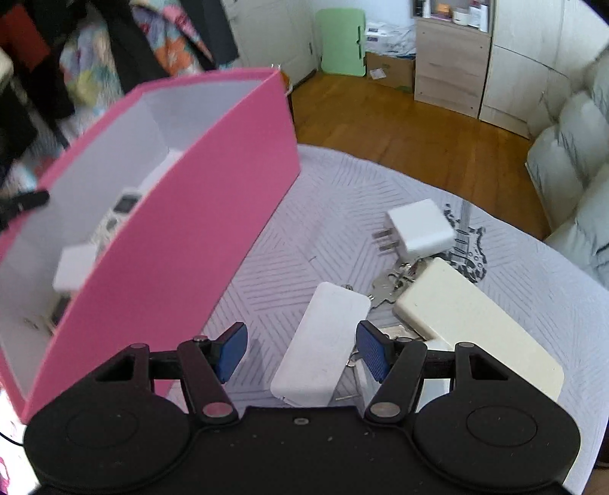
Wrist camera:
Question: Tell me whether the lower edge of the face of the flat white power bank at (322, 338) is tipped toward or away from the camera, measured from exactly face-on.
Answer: Toward

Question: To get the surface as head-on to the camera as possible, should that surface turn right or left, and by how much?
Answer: Turn it right by 4 deg

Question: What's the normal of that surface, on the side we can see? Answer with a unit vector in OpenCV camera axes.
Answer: x=-0.13, y=-0.51, z=-0.85

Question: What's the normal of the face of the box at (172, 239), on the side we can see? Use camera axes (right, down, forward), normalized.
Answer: x=0.88, y=0.30, z=-0.36

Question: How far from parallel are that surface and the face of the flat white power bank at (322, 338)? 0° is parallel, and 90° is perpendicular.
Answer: 88 deg

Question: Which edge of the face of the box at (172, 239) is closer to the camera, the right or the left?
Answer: Left

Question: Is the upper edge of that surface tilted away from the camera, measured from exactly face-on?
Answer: No

